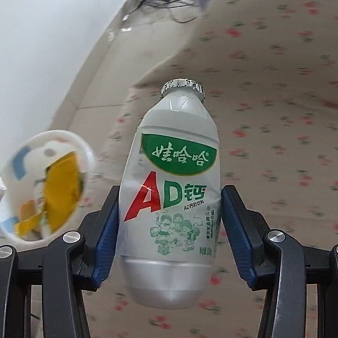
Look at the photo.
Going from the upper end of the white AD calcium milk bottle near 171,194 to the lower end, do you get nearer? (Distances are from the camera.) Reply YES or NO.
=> YES
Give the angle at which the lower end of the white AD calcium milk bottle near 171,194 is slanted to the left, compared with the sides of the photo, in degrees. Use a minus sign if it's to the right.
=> 4
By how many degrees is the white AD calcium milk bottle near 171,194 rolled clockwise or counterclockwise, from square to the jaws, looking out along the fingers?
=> CW by 5 deg.
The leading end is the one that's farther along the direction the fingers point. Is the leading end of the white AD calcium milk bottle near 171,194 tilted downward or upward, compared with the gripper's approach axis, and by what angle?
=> Up by 52 deg.
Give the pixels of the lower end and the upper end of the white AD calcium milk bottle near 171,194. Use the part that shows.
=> 162,308 and 179,78
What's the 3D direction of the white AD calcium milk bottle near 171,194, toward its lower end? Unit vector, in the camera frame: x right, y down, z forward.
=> x=-0.08, y=0.97, z=-0.24
